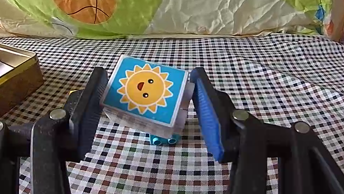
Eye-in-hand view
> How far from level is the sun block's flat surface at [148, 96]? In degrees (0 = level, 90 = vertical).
31 deg
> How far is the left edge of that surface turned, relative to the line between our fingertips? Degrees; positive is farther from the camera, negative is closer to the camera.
3
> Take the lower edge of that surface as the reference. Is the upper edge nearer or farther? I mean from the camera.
farther
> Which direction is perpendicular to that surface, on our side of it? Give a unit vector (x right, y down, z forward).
[0.05, -0.36, -0.93]
